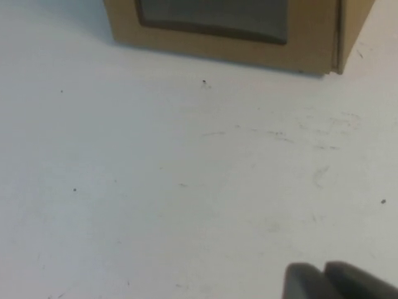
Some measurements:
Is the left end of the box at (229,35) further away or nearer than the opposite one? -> Further away.
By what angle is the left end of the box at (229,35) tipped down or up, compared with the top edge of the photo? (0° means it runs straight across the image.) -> Up by 6°.
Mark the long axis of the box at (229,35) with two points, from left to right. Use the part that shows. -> (103,22) and (364,48)
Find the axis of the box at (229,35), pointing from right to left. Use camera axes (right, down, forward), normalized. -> [-0.84, -0.23, 0.49]
